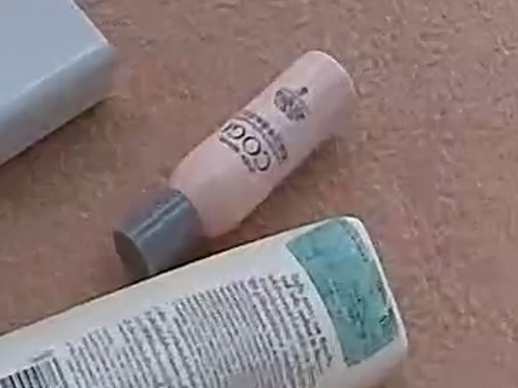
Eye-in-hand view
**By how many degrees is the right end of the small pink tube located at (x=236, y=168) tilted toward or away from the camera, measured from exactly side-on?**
away by 24 degrees

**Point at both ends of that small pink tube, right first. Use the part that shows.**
(x=343, y=67) and (x=123, y=263)

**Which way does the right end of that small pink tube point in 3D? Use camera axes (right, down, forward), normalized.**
x=0.71, y=-0.58, z=0.39

